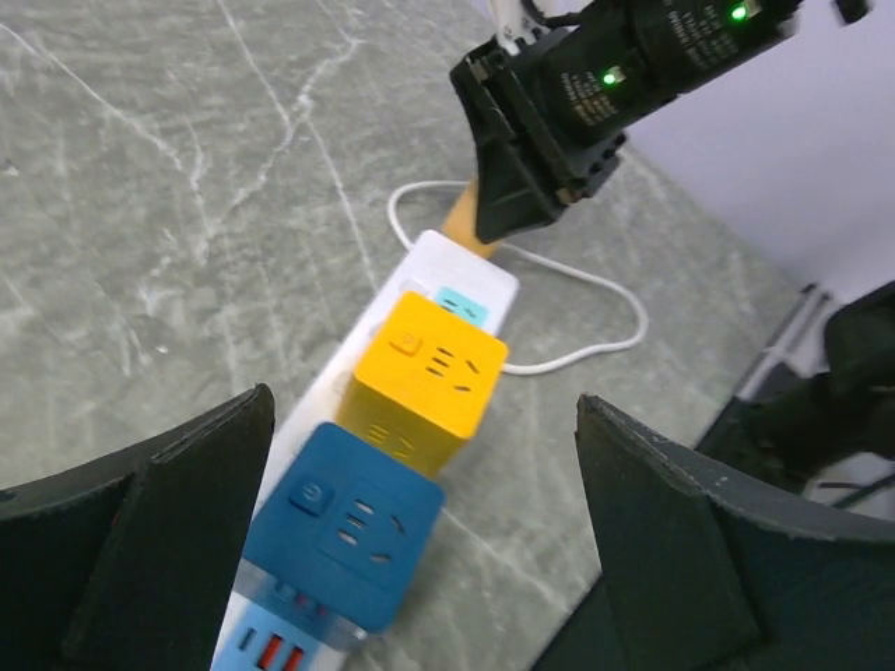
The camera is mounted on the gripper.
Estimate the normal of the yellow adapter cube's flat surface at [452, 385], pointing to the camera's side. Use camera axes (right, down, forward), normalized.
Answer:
(0.32, -0.53, -0.79)
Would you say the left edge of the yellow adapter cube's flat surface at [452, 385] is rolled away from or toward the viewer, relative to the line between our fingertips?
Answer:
Toward.
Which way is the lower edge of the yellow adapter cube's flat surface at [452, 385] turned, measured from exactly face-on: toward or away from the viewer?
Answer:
Toward.
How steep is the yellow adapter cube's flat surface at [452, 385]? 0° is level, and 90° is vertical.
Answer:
4 degrees.
